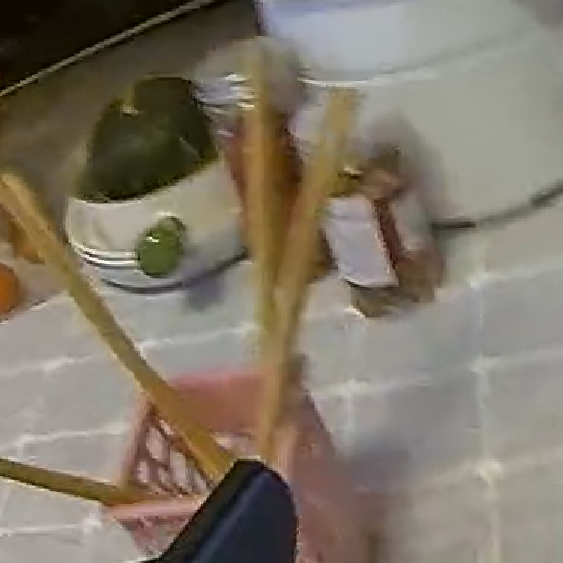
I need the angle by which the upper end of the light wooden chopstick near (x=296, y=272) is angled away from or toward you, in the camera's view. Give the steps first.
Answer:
Ends: upper (x=344, y=87); lower (x=258, y=460)
Axis, lower to upper (right, down, forward): (0.23, -0.95, -0.20)
Result: 11 deg toward
